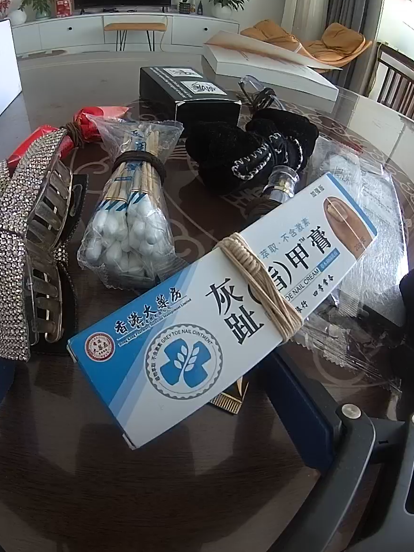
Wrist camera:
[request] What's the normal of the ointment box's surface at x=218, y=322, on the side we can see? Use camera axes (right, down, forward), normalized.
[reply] x=0.25, y=-0.33, z=-0.91
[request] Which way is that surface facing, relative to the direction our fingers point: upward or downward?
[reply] Up
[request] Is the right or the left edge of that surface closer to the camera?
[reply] Left
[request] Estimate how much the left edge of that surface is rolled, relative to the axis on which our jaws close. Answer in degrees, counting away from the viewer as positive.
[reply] 0
